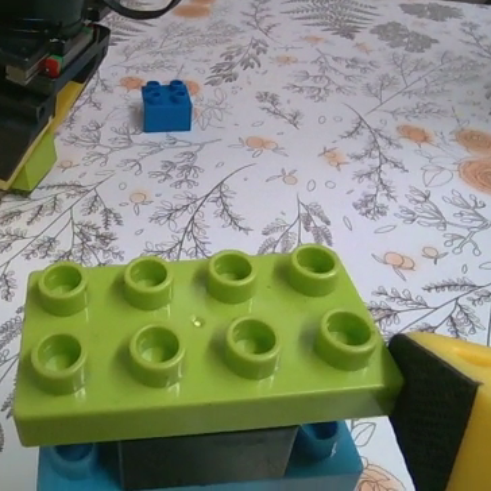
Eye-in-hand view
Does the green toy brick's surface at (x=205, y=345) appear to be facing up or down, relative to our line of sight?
up
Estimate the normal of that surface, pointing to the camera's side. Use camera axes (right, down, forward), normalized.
x=0.13, y=-0.70, z=-0.70
